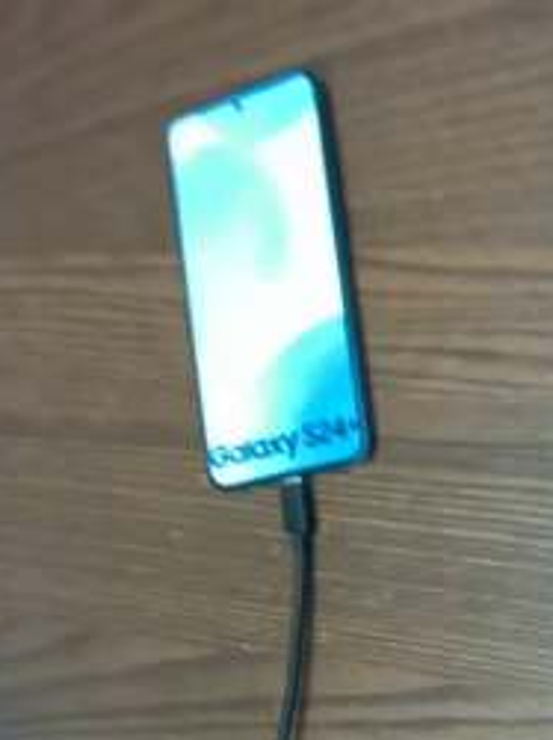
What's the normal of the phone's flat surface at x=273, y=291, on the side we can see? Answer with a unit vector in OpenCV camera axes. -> (-0.59, -0.14, -0.80)
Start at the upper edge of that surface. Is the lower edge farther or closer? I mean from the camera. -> closer
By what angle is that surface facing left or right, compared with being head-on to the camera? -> 37 degrees left
